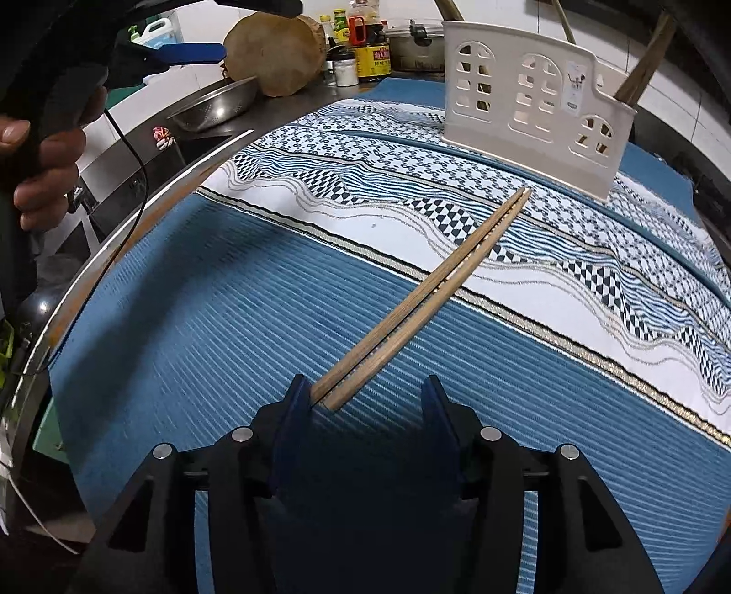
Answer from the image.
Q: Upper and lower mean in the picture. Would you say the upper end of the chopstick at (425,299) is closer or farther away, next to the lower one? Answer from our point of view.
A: Farther away.
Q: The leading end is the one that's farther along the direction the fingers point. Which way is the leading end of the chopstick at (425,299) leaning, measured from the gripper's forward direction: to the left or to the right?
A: Right.
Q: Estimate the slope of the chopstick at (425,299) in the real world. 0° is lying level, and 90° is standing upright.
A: 0°.
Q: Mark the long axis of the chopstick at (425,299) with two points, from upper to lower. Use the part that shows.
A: (529,188) and (315,406)
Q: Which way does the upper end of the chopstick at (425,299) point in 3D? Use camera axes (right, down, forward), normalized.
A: x=0.70, y=-0.62, z=0.36
